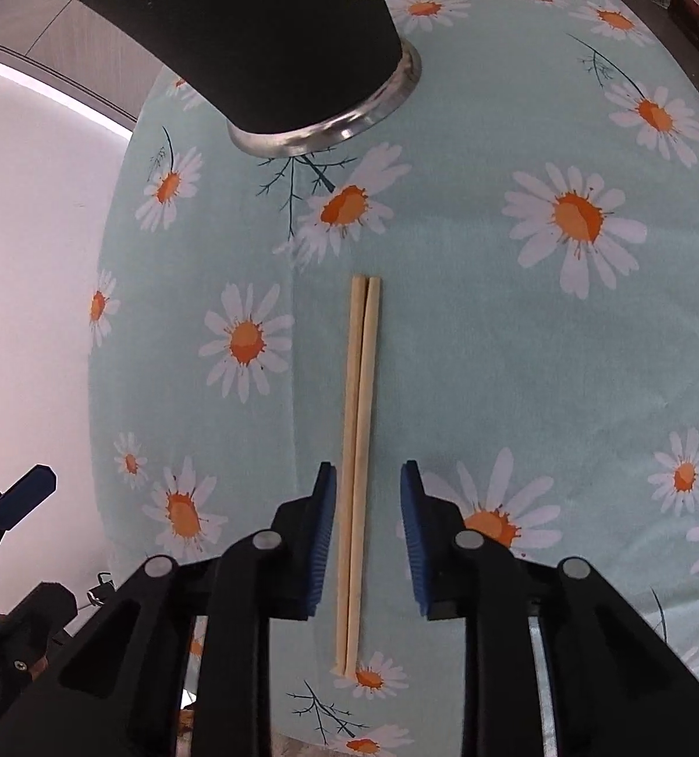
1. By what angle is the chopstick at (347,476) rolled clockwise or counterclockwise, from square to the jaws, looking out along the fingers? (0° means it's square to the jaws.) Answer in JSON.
{"direction": "clockwise", "degrees": 3}
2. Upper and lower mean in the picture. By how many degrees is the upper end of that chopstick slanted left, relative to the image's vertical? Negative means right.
-3
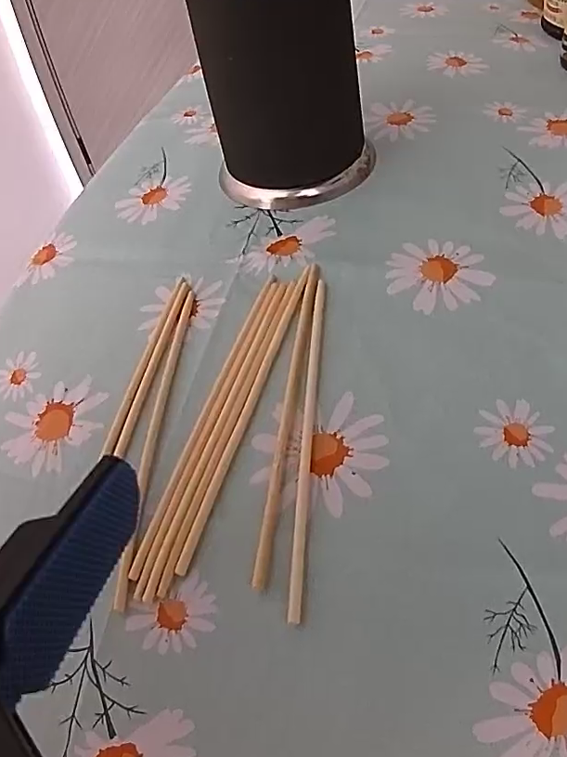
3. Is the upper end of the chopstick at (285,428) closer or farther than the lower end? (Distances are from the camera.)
farther
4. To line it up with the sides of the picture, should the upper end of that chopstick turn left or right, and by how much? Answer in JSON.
{"turn": "left", "degrees": 10}
